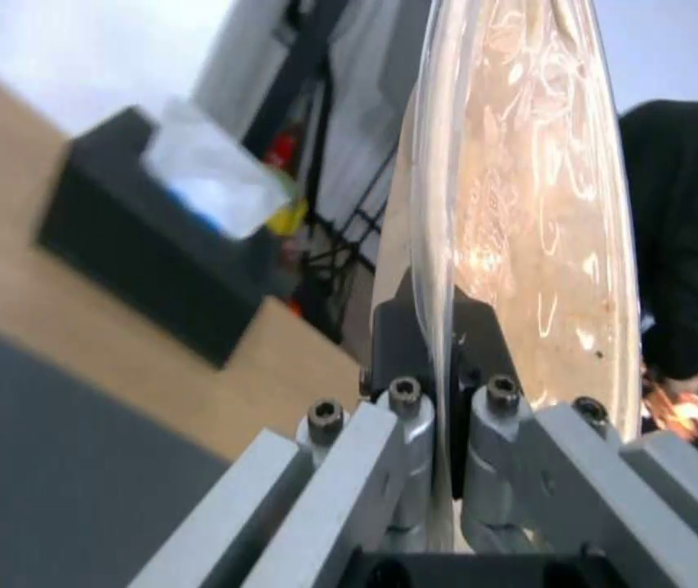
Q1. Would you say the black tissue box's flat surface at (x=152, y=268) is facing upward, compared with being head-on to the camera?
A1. No.

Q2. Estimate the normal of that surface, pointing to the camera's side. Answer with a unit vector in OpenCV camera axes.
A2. x=0.04, y=0.50, z=-0.87

